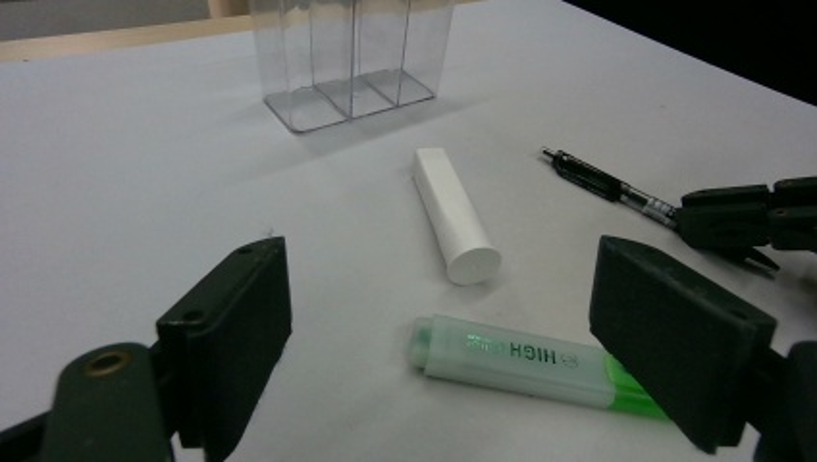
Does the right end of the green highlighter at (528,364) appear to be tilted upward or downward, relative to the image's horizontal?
downward
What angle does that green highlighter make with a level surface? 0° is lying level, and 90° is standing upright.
0 deg
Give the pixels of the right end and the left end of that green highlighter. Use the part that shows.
(667,395) and (412,339)
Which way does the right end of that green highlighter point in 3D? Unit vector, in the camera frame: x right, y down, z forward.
x=0.98, y=0.21, z=-0.04
